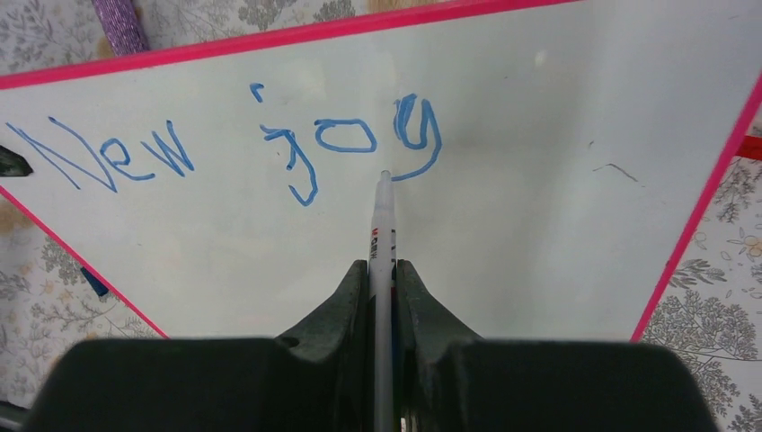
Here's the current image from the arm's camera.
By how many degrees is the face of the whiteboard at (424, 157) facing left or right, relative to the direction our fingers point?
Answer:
left by 7°
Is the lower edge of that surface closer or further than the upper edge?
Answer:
further
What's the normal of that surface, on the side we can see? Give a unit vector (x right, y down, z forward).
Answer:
(-0.12, 0.69, -0.71)
